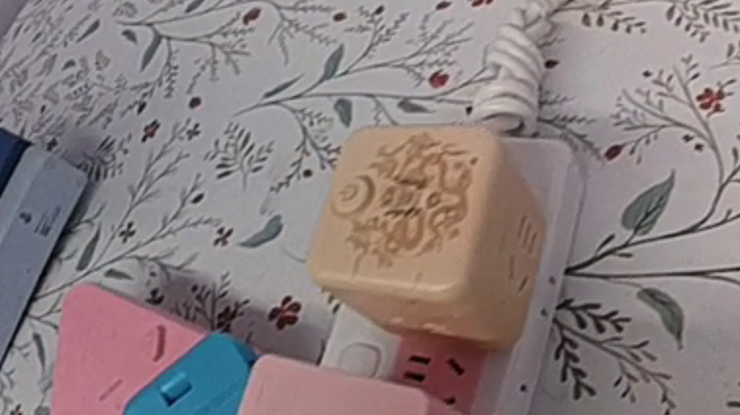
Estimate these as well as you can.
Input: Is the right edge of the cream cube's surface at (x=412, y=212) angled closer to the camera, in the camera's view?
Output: Yes
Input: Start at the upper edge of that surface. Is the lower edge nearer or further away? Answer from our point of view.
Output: Nearer
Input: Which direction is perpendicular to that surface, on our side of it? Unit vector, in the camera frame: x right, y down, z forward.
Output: (-0.46, -0.44, -0.77)
